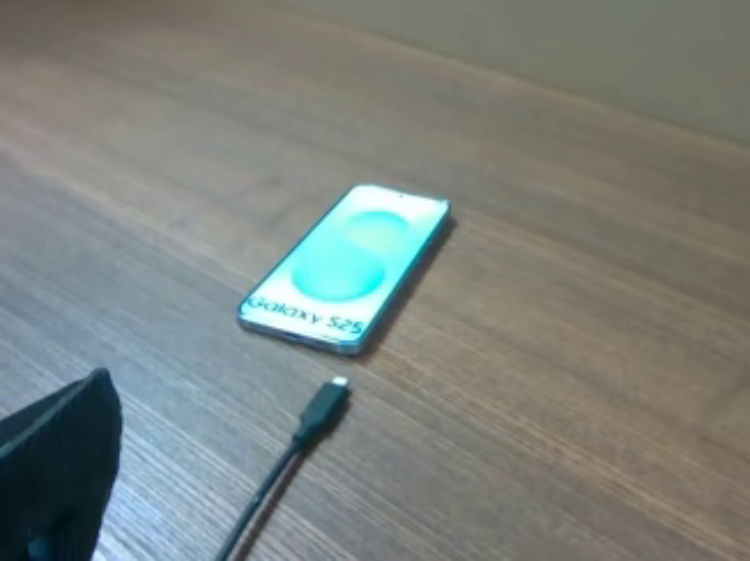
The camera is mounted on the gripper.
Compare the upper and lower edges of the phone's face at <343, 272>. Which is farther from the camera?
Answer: Upper.
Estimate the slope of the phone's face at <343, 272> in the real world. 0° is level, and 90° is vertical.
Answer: 2°.
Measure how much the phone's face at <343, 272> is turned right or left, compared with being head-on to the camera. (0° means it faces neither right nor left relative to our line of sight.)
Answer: Left by 4°.
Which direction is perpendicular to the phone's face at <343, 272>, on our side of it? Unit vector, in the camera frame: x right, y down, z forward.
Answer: [-0.02, -0.80, -0.60]
